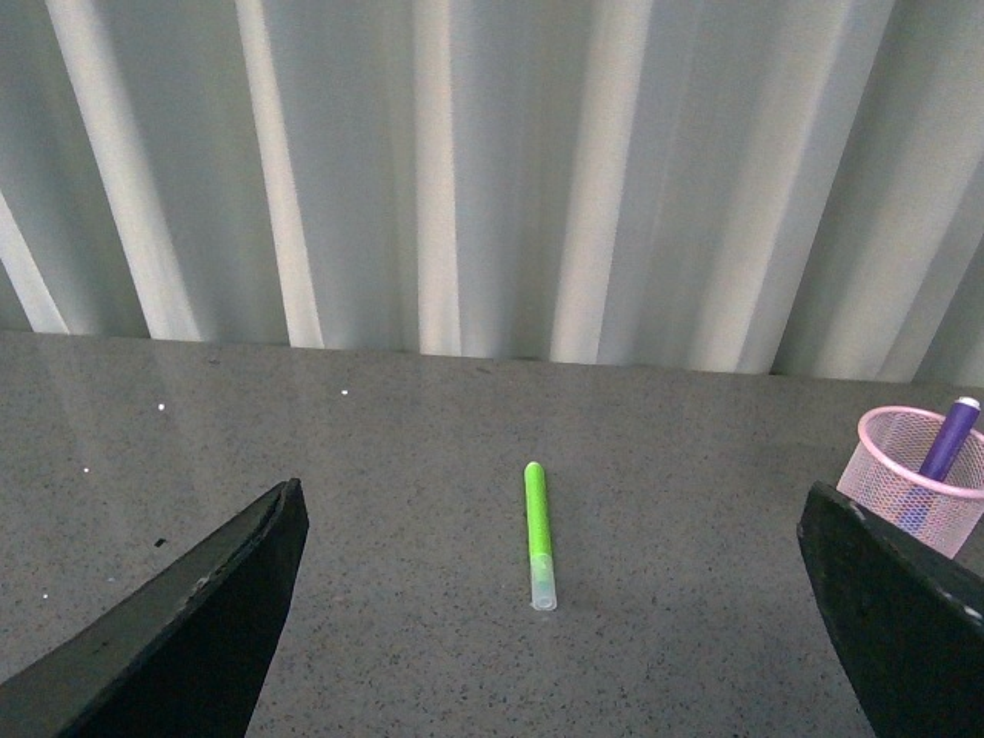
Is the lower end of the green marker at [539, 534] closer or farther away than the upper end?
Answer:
Closer.
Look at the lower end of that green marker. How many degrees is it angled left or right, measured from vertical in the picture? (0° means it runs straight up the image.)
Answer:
Right by 5°.
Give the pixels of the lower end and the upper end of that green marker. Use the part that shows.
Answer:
[545, 610] and [533, 461]
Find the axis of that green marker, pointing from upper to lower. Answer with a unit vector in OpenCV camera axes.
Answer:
[0.00, 0.53, -0.85]
